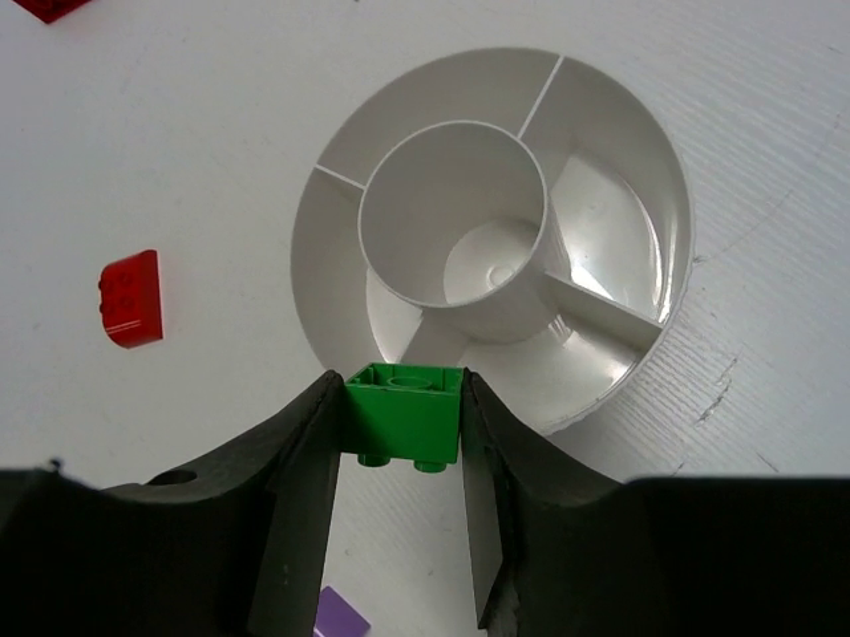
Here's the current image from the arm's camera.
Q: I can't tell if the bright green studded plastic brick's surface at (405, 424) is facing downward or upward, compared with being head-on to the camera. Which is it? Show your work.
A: Normal (right, down, forward): (-0.07, 0.15, -0.99)
Result: Downward.
